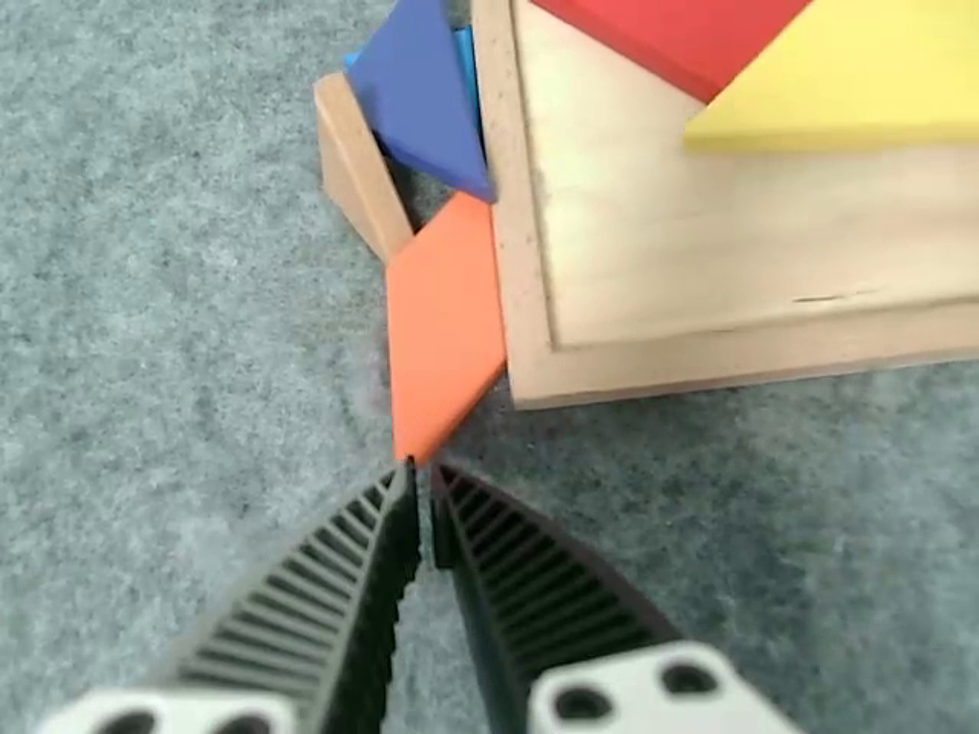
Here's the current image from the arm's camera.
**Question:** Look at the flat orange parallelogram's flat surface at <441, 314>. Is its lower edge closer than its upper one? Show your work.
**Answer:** Normal (right, down, forward): [-0.07, -0.26, -0.96]
Result: Yes.

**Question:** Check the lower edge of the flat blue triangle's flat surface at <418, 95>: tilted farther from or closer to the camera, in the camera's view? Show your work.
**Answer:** Normal (right, down, forward): [-0.19, -0.25, -0.95]
Result: Closer to the camera.

